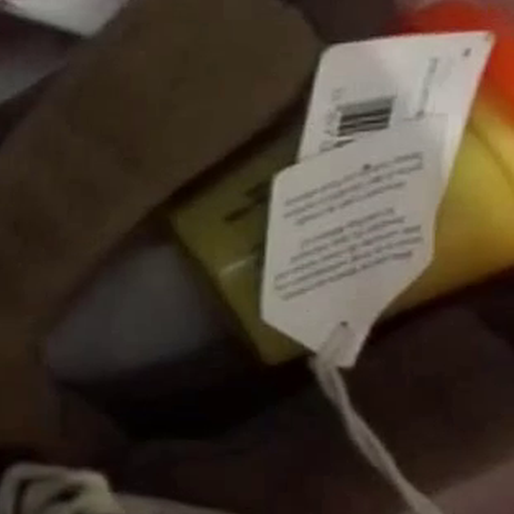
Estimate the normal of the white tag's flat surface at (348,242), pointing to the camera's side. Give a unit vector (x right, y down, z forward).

x=0.59, y=0.20, z=-0.78

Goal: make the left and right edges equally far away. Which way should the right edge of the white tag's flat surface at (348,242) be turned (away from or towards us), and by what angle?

turn it 40 degrees towards us

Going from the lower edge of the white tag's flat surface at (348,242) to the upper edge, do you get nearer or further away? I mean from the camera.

nearer

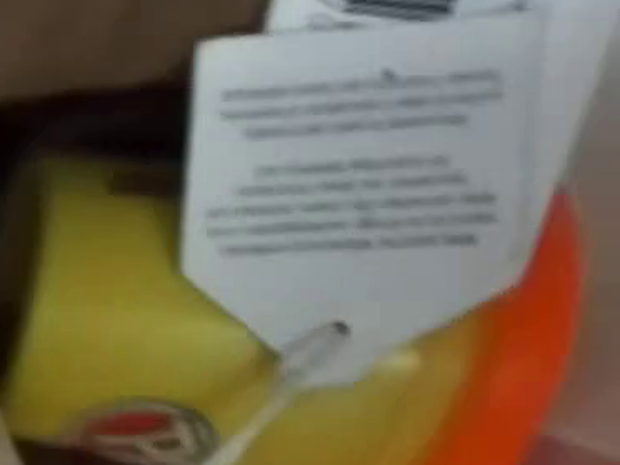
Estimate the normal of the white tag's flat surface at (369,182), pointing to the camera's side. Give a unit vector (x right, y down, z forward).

x=0.35, y=0.09, z=-0.93

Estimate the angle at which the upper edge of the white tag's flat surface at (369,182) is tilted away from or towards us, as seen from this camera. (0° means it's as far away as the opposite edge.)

4 degrees towards us

